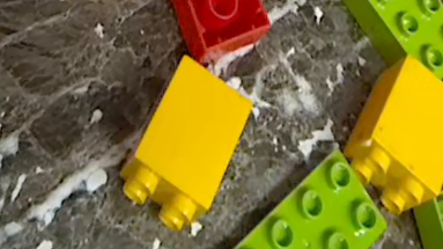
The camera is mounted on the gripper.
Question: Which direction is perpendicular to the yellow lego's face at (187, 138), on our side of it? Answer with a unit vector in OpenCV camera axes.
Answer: (0.28, -0.22, -0.93)

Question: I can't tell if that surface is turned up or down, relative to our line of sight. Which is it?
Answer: up

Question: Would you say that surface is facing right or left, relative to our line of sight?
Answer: right

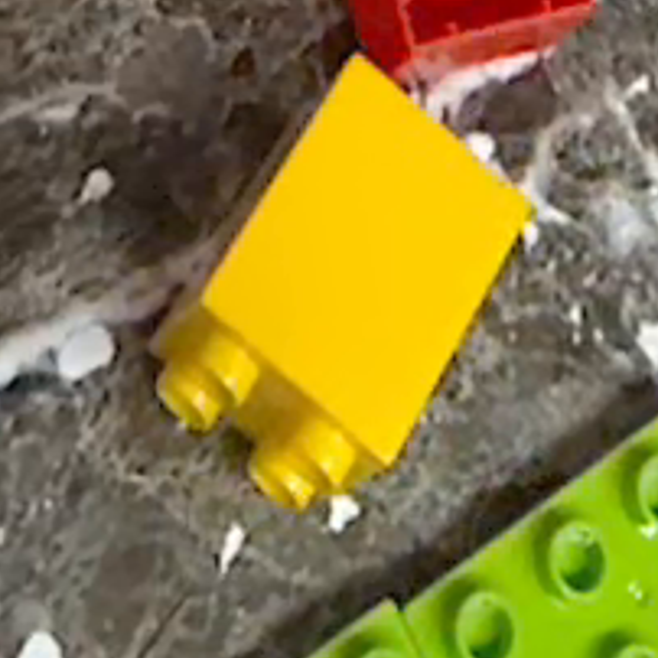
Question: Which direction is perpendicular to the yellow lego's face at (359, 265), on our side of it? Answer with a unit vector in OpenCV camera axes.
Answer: (0.29, -0.18, -0.94)

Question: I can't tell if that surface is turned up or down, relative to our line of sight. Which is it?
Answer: up

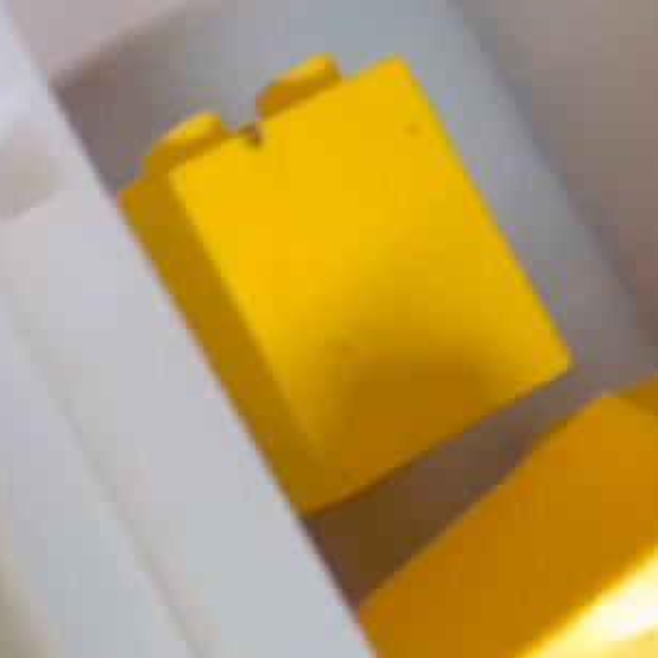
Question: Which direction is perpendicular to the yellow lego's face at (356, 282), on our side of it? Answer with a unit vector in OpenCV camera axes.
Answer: (0.43, -0.29, -0.86)

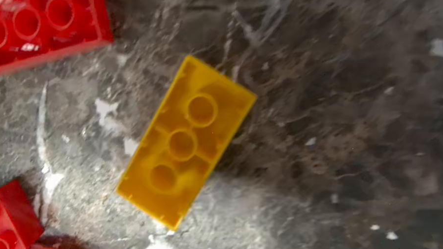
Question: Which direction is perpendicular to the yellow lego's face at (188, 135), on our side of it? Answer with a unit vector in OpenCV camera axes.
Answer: (-0.03, 0.18, -0.98)

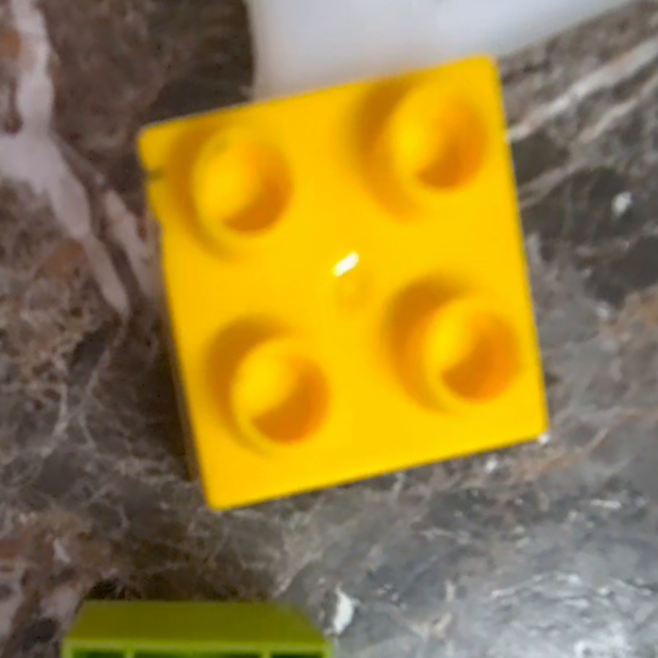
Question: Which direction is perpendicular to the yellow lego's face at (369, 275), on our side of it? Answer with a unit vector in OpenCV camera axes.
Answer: (0.22, -0.13, -0.97)

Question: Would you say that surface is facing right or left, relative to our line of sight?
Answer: right

